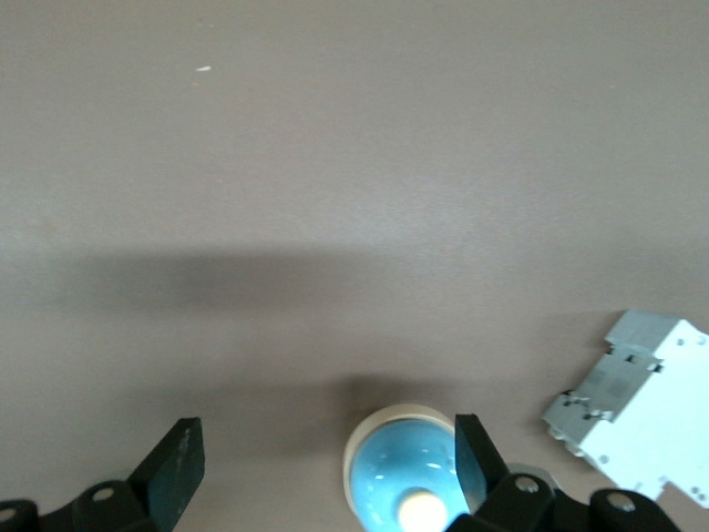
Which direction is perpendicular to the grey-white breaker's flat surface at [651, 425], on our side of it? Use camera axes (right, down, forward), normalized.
[0.04, 0.03, -1.00]
